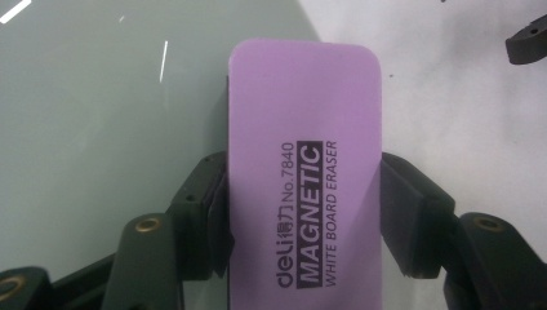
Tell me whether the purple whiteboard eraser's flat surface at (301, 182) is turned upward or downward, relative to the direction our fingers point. up
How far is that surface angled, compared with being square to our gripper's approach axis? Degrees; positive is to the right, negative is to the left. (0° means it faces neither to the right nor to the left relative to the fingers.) 8
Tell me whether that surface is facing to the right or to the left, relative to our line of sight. right
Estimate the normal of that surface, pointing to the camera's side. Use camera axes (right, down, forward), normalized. [0.12, -0.07, -0.99]
